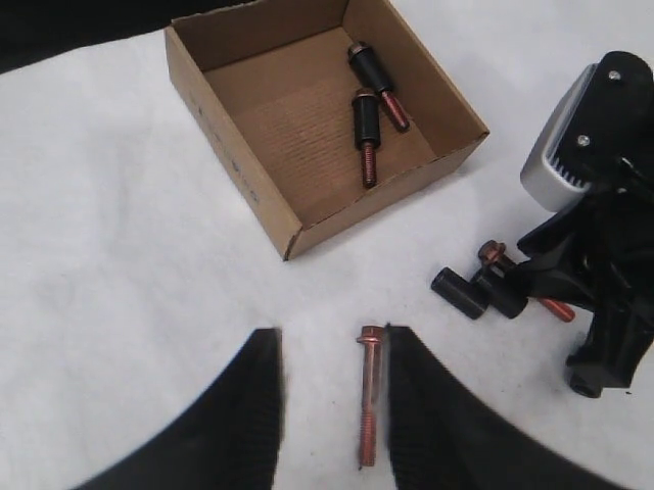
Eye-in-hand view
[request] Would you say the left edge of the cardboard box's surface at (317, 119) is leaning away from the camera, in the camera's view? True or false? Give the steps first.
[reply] Normal (right, down, forward): x=0.23, y=-0.34, z=-0.91
Result: false
